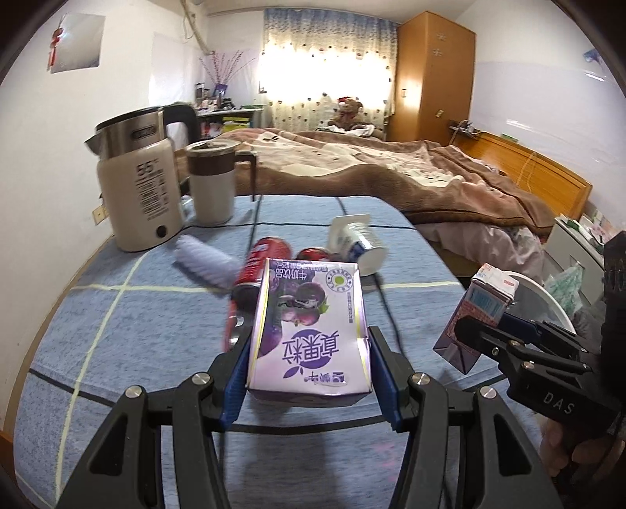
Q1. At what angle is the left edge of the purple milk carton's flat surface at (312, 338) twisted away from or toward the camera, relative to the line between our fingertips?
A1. 5° toward the camera

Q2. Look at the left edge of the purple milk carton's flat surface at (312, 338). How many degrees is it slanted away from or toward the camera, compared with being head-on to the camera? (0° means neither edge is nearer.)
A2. 7° toward the camera

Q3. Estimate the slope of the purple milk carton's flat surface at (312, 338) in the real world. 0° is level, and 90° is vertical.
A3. 10°

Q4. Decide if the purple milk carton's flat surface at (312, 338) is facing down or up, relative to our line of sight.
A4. up

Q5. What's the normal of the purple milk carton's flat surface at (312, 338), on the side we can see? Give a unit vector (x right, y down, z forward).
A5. x=0.11, y=-0.71, z=-0.70

